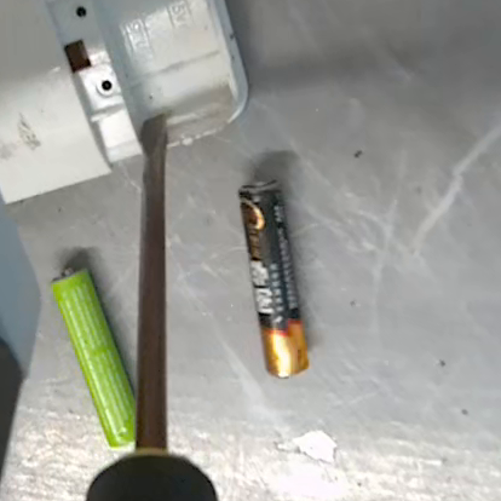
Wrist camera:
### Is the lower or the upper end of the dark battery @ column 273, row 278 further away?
The lower end

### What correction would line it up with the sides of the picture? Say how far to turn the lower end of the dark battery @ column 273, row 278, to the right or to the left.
Turn it 9 degrees to the left

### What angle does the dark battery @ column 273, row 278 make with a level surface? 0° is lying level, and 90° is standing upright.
0 degrees

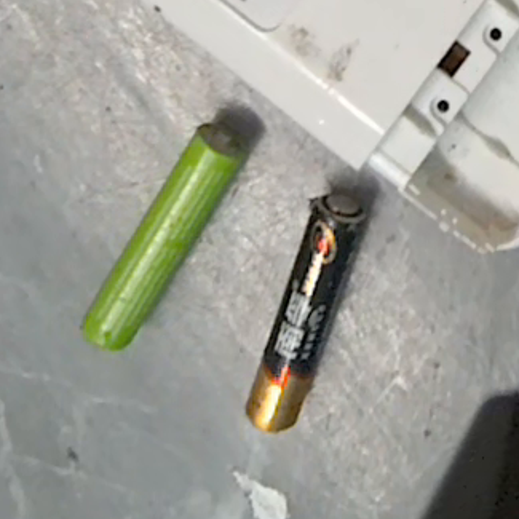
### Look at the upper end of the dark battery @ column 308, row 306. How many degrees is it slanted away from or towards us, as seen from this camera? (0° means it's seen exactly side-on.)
29 degrees towards us

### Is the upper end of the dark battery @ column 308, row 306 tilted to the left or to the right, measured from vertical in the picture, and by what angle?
18 degrees to the right

